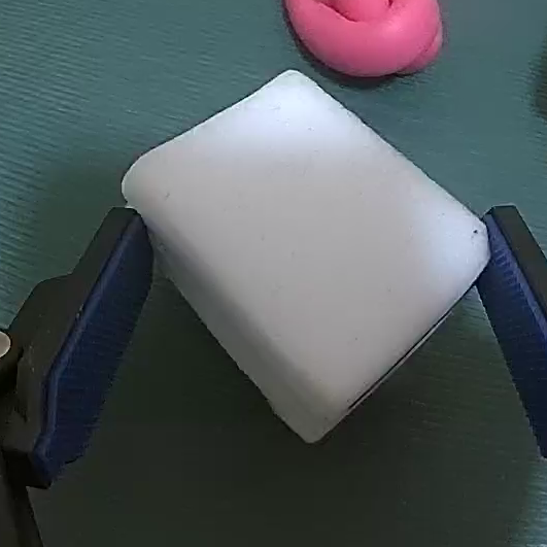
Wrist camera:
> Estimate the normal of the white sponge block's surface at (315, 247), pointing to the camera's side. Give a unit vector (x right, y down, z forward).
[0.02, -0.34, -0.94]
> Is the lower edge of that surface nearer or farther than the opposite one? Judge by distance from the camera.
nearer
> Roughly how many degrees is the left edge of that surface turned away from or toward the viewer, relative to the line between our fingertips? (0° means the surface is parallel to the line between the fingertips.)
4° toward the viewer
